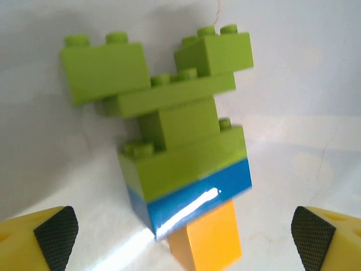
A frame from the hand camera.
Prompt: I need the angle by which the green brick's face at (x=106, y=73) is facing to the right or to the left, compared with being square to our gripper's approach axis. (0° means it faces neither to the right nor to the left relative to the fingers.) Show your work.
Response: Normal (right, down, forward): (0.50, 0.03, -0.86)
Fingers: (0.01, -0.43, 0.90)
Result: 33 deg right

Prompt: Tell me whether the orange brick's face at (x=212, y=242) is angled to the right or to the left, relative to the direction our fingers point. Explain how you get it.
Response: Normal (right, down, forward): (0.48, 0.06, -0.88)
Fingers: (0.01, -0.43, 0.90)
Result: right

